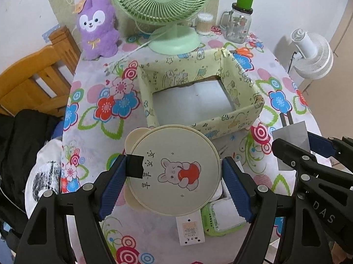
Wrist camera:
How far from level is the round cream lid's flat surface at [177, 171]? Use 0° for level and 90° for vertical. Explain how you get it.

Normal (right, down, forward): [0.05, -0.19, -0.98]
Up: [-0.01, -0.38, -0.93]
Result: 12 degrees

